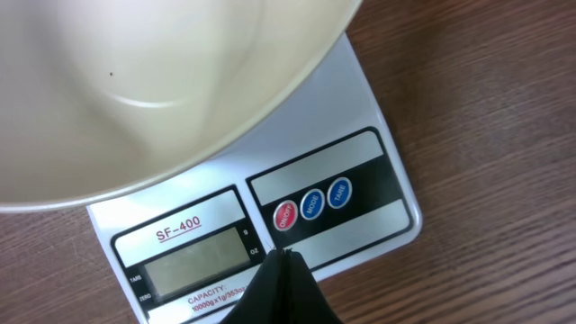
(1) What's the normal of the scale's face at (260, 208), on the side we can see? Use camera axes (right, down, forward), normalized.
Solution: x=0.02, y=0.05, z=-1.00
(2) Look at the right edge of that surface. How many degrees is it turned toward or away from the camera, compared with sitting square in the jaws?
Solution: away by 1°
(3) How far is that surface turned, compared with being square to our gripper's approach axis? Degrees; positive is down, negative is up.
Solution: -23
